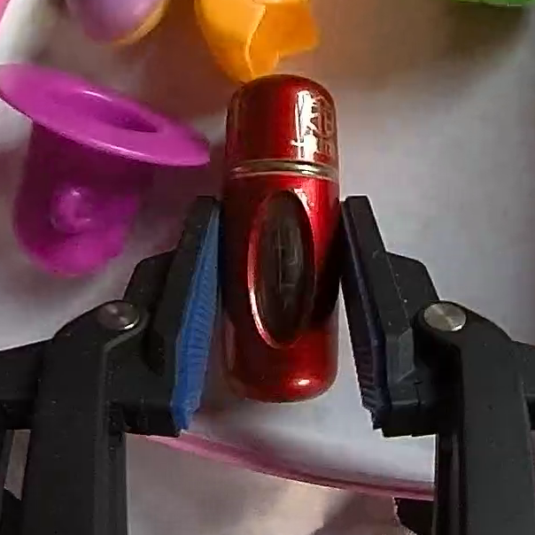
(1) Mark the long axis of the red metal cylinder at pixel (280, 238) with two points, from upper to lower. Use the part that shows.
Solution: (281, 74) and (278, 400)
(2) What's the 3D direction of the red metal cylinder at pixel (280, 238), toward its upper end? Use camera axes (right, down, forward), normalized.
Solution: (0.01, -1.00, 0.03)
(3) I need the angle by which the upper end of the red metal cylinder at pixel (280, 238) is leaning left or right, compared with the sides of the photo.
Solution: 0 deg
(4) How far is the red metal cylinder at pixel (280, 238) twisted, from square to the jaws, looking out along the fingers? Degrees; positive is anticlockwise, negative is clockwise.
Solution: -1
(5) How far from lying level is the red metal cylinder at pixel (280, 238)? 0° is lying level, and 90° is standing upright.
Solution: 4 deg
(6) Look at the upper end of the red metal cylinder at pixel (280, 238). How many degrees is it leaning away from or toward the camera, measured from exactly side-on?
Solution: 5 deg away from the camera
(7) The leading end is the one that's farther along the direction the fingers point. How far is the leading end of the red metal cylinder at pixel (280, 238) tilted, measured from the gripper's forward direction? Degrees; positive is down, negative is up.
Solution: -53
